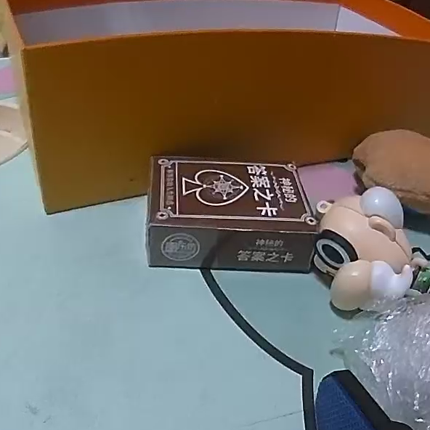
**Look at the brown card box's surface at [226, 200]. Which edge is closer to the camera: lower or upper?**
lower

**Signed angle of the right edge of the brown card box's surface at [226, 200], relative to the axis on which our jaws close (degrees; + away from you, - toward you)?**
-2

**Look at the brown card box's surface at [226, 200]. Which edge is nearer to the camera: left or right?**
left

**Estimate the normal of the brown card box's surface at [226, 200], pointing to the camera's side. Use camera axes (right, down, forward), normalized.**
[0.11, -0.75, -0.65]

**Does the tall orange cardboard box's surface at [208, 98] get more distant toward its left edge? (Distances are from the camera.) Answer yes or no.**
no

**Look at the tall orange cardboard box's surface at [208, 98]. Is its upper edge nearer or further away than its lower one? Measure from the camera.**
nearer

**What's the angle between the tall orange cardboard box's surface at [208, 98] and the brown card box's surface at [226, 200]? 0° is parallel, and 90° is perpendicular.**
89 degrees

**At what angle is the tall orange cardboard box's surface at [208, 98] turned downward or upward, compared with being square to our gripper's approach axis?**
30 degrees down

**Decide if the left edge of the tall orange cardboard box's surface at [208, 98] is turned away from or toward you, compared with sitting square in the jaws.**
toward

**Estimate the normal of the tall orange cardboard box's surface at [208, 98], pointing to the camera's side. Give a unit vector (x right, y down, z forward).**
[0.42, 0.64, -0.65]

